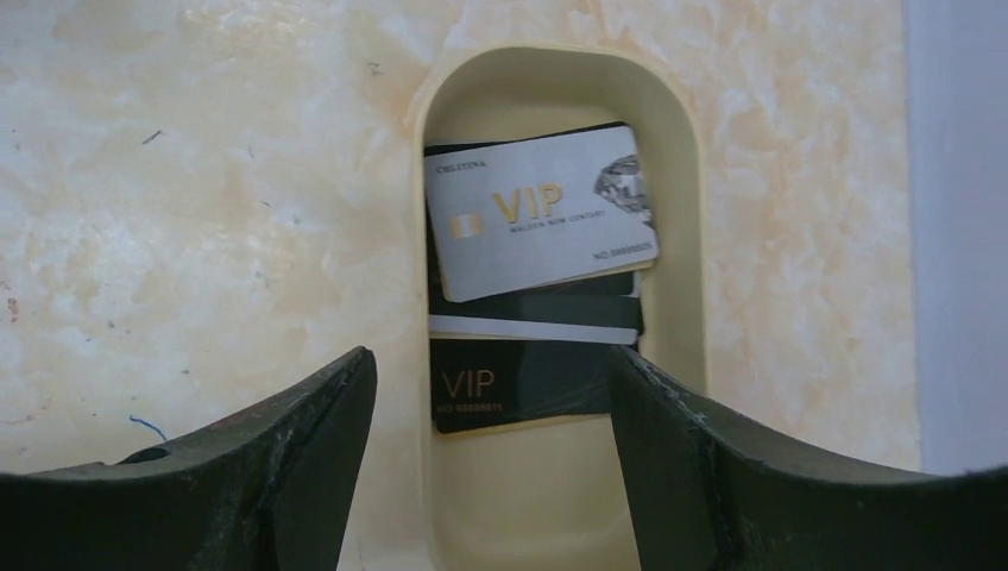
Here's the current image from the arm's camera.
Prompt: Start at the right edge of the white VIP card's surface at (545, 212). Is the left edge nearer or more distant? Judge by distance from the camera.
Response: nearer

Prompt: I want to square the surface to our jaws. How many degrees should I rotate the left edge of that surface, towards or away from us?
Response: turn it 10° away from us

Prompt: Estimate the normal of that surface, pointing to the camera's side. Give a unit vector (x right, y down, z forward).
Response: x=0.18, y=-0.06, z=-0.98

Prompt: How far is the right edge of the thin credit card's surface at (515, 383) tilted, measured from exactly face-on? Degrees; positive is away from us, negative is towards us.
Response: 12

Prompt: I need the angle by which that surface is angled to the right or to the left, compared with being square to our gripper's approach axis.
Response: 13° right

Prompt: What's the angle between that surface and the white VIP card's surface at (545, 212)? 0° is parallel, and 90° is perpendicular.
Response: 8°

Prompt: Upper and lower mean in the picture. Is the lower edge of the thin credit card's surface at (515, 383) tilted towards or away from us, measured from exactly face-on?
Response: away

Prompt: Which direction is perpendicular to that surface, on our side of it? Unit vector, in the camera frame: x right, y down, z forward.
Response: x=0.17, y=0.09, z=-0.98

